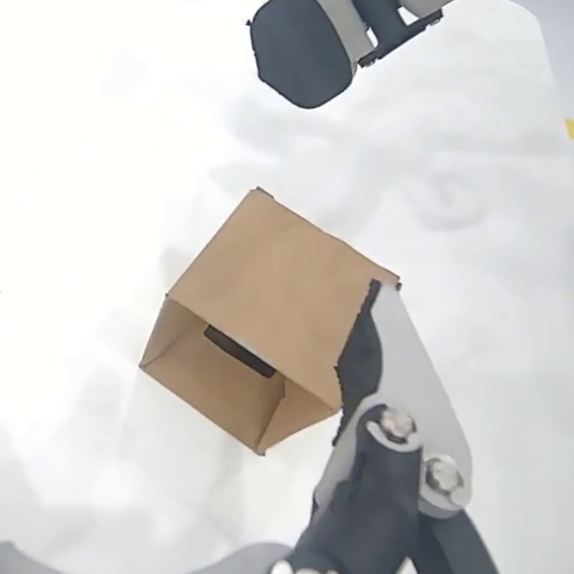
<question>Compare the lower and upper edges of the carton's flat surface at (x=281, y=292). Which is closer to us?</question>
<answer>the lower edge</answer>
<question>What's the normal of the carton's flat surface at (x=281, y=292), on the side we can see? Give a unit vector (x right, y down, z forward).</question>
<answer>x=0.35, y=-0.45, z=-0.83</answer>
